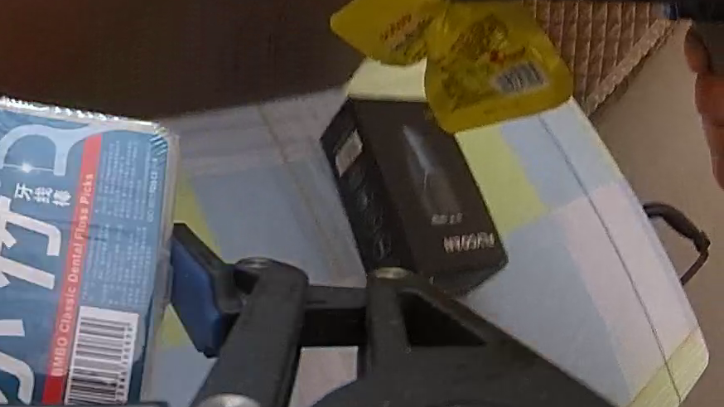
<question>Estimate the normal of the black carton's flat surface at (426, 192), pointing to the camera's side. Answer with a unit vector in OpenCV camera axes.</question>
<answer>x=0.49, y=-0.54, z=-0.69</answer>
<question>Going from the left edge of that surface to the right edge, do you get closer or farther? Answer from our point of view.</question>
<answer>Farther</answer>
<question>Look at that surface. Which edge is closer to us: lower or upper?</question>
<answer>Lower</answer>
